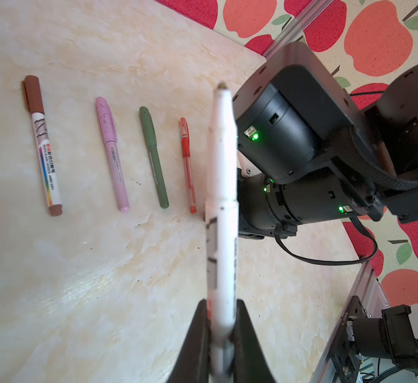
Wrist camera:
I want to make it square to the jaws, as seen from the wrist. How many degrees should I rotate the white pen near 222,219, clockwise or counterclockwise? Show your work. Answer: Ends: upper 223,81; lower 220,382
Axis, lower to upper (right, down, forward): x=0.00, y=-0.97, z=-0.24
Fingers: x=0.03, y=-0.47, z=0.88
Result: 0°
